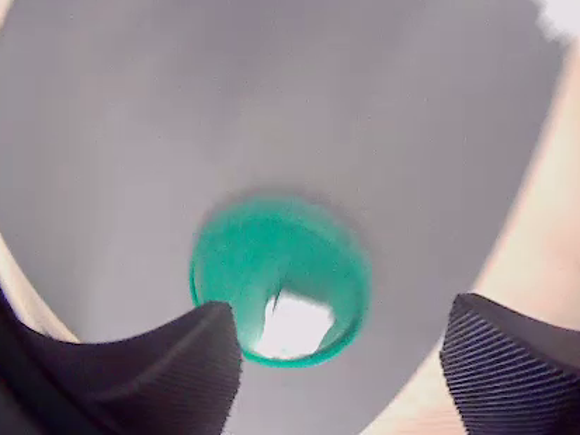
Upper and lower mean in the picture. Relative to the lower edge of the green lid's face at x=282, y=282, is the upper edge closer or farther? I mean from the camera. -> Closer.
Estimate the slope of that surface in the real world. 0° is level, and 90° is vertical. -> 3 degrees.
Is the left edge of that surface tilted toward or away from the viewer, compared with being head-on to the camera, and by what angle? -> 1 degree toward.
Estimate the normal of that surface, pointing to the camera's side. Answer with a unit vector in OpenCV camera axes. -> [0.04, 0.08, -1.00]
